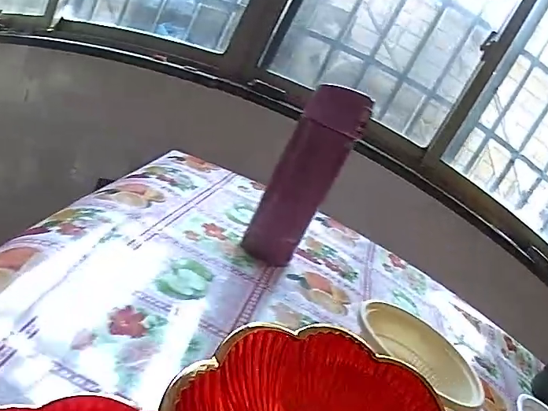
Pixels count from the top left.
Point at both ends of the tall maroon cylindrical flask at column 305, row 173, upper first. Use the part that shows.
column 349, row 86 and column 261, row 262
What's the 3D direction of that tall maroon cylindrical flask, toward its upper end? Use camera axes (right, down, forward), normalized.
[0.40, -0.87, -0.28]
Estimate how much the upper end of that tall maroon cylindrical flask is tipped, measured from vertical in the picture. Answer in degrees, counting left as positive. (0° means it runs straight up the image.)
-26
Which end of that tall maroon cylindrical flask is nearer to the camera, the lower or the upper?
The upper end
